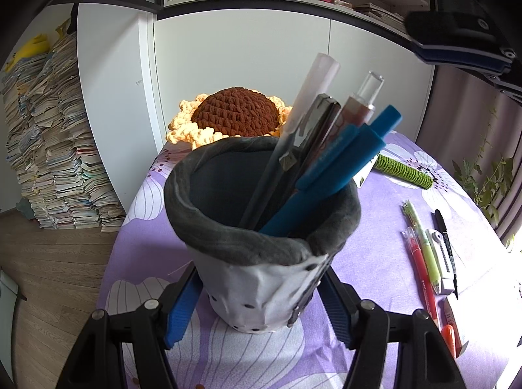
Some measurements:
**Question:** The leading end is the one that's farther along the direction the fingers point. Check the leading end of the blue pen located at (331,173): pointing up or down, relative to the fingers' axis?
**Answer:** Down.

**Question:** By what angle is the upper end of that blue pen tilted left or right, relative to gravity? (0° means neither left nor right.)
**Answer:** Right by 29°.

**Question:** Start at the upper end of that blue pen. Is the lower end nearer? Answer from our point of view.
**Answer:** No.

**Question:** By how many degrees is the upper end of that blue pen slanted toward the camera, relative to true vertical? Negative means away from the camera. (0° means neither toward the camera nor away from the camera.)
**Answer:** -11

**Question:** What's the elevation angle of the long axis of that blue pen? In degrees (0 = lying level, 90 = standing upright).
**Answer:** 60°.

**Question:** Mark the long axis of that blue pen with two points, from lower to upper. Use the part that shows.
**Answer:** (265,238) and (394,107)

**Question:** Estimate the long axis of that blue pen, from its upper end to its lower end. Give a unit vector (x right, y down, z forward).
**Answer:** x=-0.52, y=0.64, z=0.56

